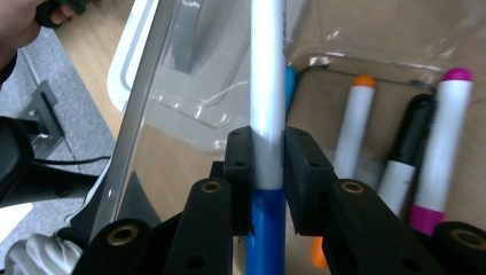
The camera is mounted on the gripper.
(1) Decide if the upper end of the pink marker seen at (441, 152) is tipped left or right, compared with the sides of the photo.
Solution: right
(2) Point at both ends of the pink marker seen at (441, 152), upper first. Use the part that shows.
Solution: (459, 68) and (423, 233)
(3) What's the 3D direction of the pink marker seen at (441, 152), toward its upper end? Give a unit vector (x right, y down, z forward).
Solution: (0.22, -0.98, 0.01)
